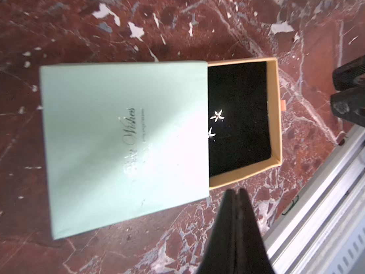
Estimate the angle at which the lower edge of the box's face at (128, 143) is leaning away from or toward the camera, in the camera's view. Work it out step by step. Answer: Normal (right, down, forward): (0.21, 0.30, -0.93)
Result: 18° away from the camera
